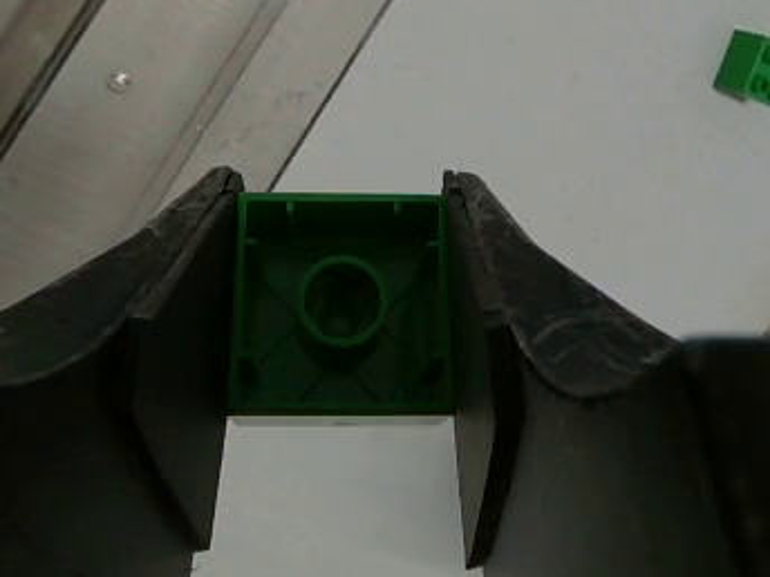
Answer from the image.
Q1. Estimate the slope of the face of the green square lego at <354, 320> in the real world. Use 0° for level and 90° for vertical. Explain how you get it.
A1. Normal (right, down, forward): (0.06, -0.24, -0.97)
Up: (0.51, 0.42, -0.76)
Result: 49 degrees.

